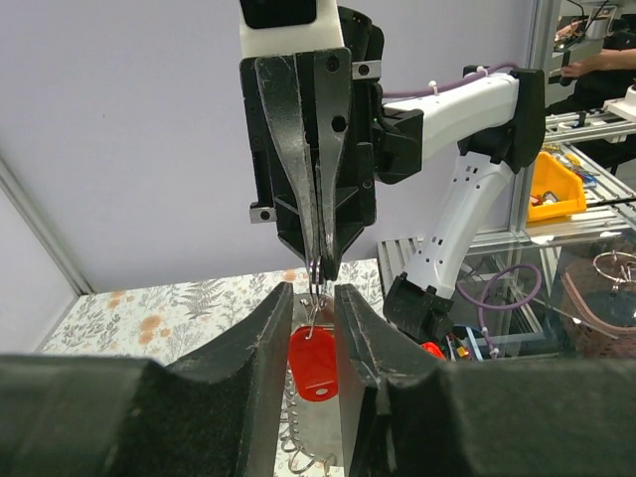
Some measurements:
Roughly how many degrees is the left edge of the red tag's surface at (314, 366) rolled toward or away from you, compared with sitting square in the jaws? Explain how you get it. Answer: Normal (right, down, forward): (-0.11, 0.13, -0.99)
Line between the fingertips: (1.00, 0.00, 0.00)
Result: 6 degrees away from me.
